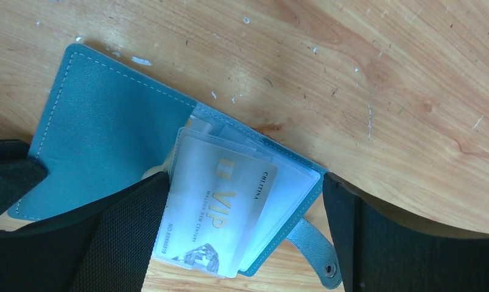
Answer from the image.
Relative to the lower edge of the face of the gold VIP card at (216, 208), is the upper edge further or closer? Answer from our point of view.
closer

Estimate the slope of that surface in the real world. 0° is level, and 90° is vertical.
11°

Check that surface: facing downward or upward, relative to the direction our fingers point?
up

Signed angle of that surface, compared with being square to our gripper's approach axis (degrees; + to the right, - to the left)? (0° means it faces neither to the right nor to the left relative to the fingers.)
4

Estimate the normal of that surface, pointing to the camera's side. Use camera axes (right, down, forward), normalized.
x=0.02, y=0.35, z=-0.94

